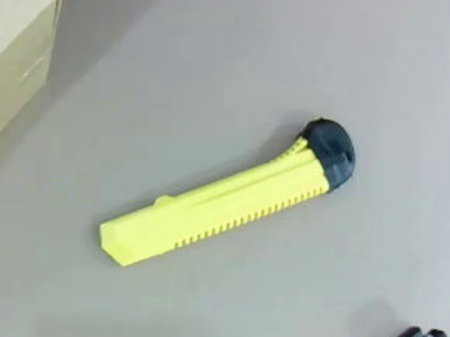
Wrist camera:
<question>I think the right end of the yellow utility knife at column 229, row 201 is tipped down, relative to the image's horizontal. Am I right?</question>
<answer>No</answer>
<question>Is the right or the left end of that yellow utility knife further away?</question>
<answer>The right end</answer>
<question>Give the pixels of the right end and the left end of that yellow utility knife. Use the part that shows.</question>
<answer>column 355, row 149 and column 103, row 252</answer>
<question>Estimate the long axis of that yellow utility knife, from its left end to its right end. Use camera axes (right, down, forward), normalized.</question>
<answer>[0.87, -0.34, 0.36]</answer>
